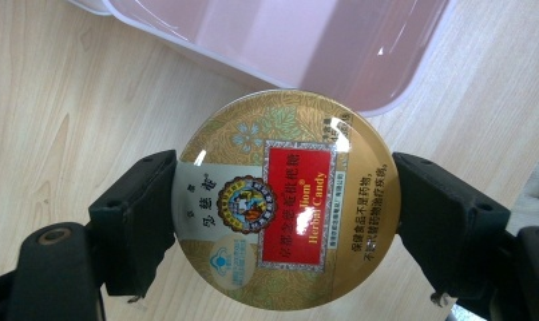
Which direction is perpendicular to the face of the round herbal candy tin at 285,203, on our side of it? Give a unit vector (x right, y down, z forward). [-0.01, 0.14, -0.99]
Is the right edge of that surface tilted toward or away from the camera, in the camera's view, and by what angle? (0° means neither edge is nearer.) away by 3 degrees
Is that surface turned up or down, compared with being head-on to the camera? down
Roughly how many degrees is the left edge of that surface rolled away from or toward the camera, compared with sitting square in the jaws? away by 3 degrees
